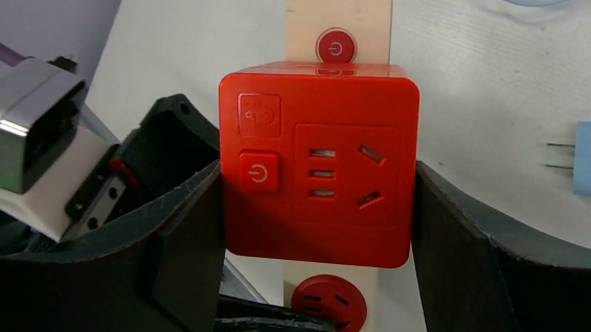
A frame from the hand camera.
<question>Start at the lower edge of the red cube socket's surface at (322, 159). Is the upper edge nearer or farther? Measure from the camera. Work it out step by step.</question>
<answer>Normal (right, down, forward): [-0.20, 0.33, -0.93]
Result: Nearer</answer>
